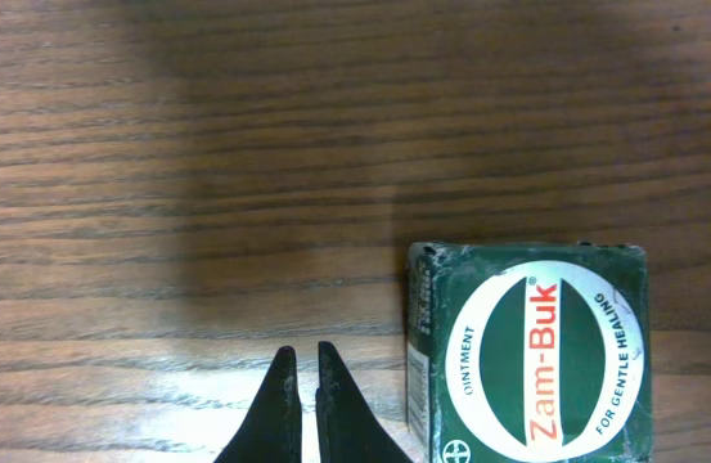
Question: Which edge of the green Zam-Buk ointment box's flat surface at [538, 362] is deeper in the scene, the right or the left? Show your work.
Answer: Normal (right, down, forward): x=0.19, y=-0.01, z=-0.98
Result: Right

